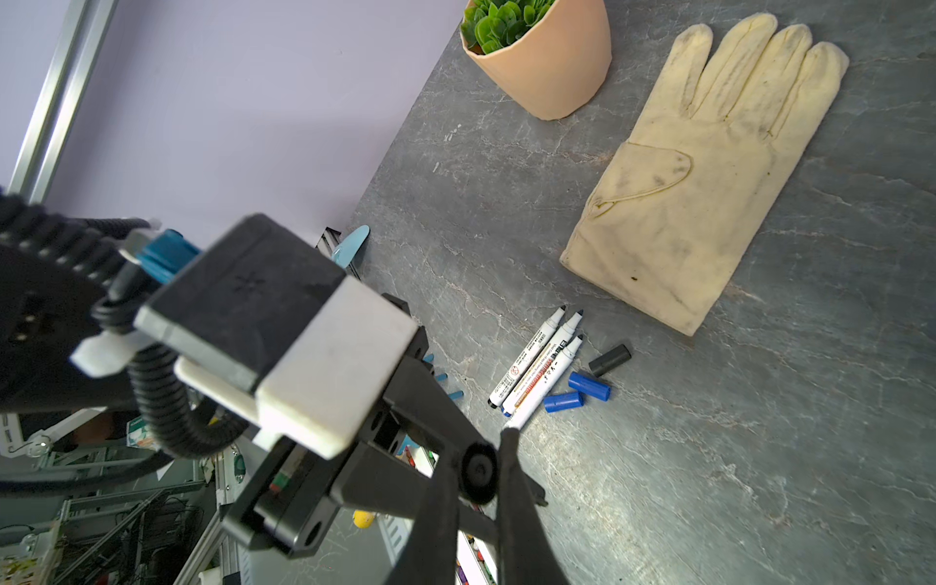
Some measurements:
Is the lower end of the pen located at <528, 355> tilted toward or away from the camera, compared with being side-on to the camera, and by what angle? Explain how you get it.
Ends: lower <490, 405>; upper <565, 306>
Axis, upper to lower (right, down, forward): (-0.58, 0.79, 0.19)
Result: away by 13°
